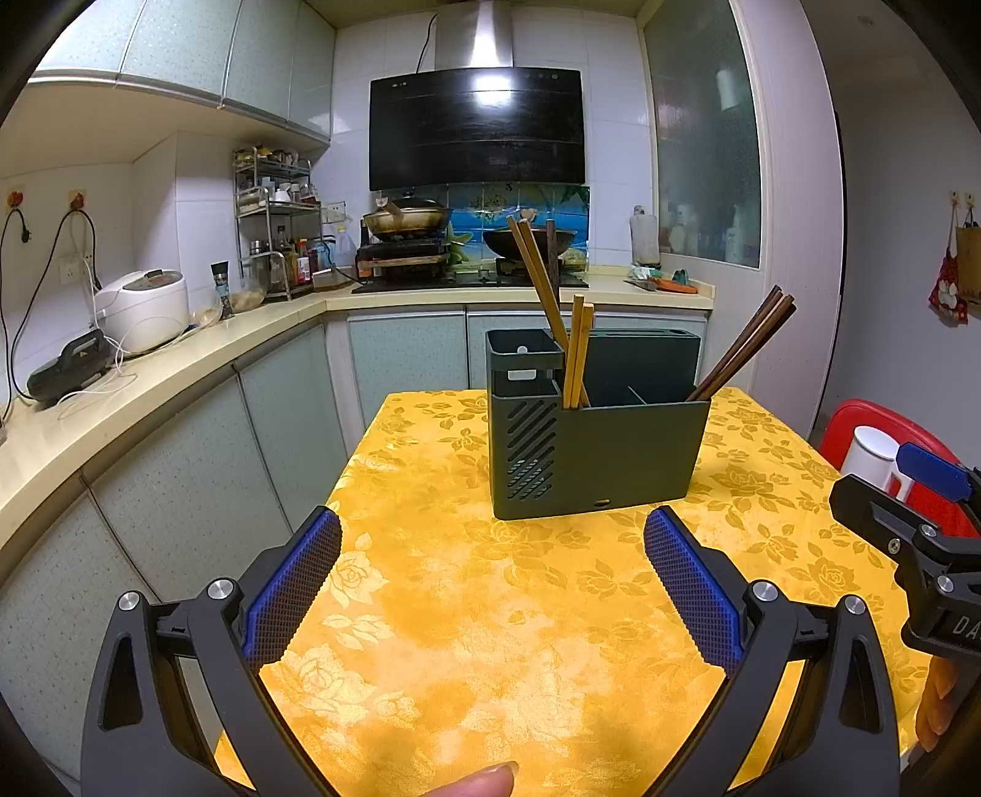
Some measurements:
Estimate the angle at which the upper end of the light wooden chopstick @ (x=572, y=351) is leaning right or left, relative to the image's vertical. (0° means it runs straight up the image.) right by 7 degrees
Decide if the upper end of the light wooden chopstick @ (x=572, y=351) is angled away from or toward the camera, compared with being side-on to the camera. toward
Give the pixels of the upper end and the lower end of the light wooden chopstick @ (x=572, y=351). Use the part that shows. (x=579, y=294) and (x=564, y=408)
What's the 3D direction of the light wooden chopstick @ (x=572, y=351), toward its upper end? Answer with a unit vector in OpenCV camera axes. (-0.02, -0.76, -0.65)
